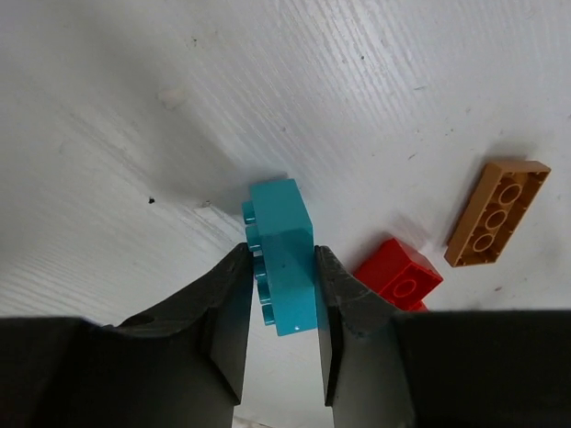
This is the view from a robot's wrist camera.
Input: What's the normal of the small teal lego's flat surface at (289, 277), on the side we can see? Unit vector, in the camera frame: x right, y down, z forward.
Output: x=0.17, y=0.53, z=-0.83
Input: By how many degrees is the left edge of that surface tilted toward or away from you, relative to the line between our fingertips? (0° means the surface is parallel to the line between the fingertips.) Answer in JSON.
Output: {"direction": "toward", "degrees": 11}
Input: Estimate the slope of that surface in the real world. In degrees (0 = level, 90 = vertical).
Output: 6 degrees
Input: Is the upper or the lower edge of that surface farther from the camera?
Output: lower
